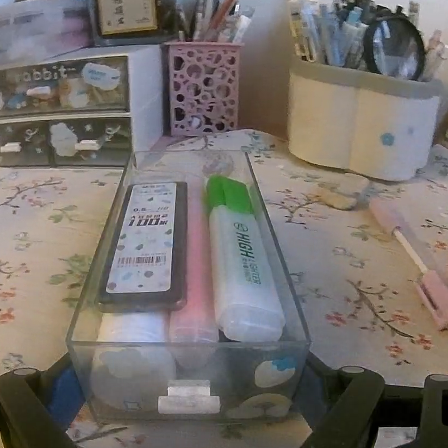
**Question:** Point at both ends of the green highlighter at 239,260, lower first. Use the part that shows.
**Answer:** 254,346 and 224,175

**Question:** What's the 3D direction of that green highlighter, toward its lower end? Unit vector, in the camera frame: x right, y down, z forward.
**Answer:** x=0.06, y=0.45, z=-0.89

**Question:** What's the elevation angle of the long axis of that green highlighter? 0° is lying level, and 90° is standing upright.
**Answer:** 4 degrees.

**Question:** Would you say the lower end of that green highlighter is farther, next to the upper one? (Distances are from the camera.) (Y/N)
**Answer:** N

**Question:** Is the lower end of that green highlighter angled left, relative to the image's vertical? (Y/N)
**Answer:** N

